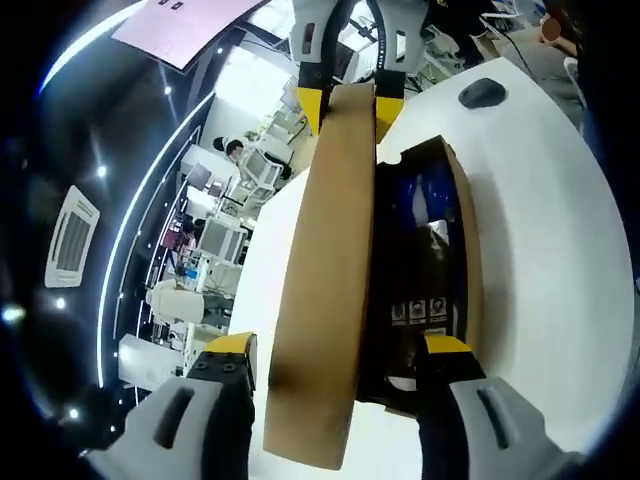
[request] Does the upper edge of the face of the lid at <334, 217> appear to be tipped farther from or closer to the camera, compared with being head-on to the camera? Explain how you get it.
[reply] Normal (right, down, forward): [-0.23, -0.39, -0.89]
Result: farther
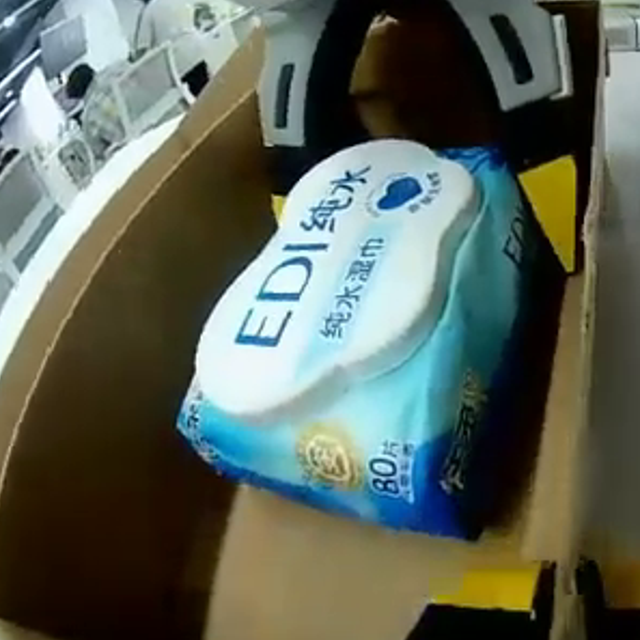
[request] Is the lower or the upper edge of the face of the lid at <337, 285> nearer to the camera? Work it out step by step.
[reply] Normal (right, down, forward): [-0.43, -0.57, -0.70]
Result: lower
